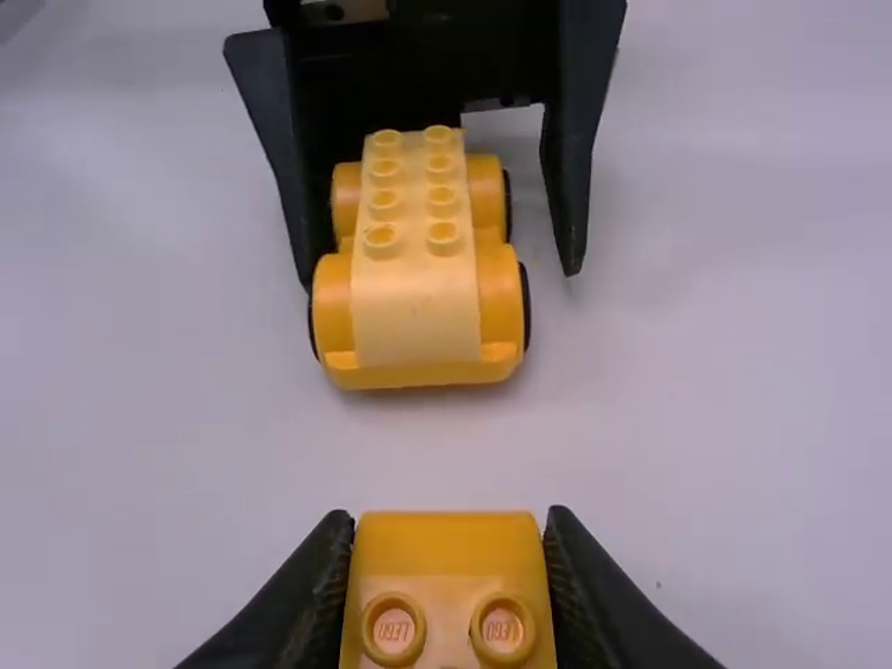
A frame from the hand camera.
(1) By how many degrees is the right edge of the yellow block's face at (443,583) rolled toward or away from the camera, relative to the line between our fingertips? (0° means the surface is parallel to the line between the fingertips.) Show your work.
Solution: Normal (right, down, forward): [-0.02, -0.71, -0.70]
Line between the fingertips: [1.00, -0.01, -0.01]
Result: 0 degrees.
